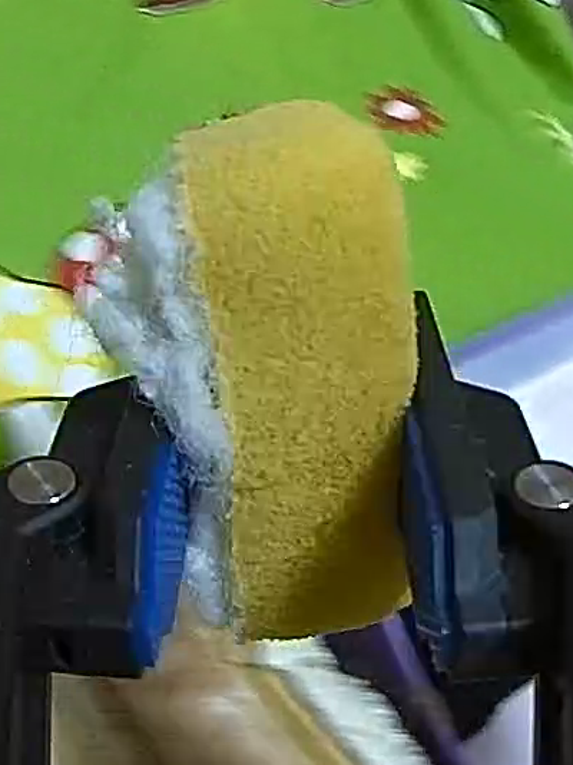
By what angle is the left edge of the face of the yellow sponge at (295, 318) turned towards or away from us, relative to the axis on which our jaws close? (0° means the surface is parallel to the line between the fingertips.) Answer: Towards by 5°.
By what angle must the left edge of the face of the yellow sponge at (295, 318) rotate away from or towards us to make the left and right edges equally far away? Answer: Turn it away from us by 7°.
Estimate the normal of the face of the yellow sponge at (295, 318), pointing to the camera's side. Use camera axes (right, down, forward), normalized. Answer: [0.11, 0.20, -0.97]
